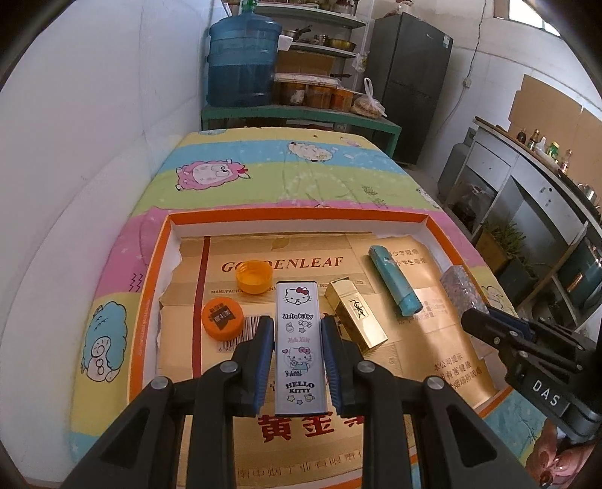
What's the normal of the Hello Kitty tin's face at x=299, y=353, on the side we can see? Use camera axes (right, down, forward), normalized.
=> [0.12, -0.64, -0.76]
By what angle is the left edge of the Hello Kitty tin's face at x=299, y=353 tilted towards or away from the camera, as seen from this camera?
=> Towards the camera by 6 degrees
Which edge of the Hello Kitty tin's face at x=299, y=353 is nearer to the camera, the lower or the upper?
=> The lower edge
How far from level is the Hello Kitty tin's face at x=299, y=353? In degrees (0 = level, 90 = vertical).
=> 7 degrees
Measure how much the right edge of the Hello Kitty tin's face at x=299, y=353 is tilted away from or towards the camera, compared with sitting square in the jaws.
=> Away from the camera by 5 degrees
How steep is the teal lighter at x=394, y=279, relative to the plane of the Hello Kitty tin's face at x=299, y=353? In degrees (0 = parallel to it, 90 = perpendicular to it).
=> 9 degrees
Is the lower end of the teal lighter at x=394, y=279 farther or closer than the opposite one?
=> Closer
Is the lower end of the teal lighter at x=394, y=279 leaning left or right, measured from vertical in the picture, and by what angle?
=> Right by 30 degrees
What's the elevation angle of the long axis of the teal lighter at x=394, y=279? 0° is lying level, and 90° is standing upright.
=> 2 degrees
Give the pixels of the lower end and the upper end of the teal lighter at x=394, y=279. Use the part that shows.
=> x=414, y=315 and x=373, y=244
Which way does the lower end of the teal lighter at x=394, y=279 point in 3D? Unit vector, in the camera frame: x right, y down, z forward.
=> [0.21, 0.66, -0.72]
